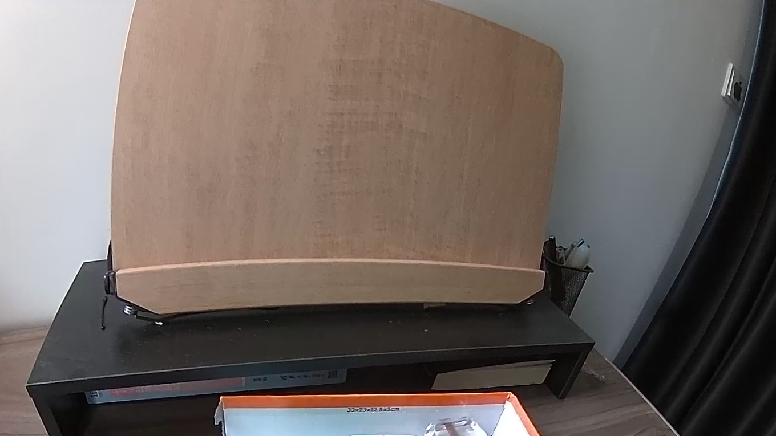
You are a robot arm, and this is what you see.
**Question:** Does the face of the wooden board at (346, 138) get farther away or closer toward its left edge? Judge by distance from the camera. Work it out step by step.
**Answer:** Normal (right, down, forward): [0.38, 0.08, -0.92]
Result: closer

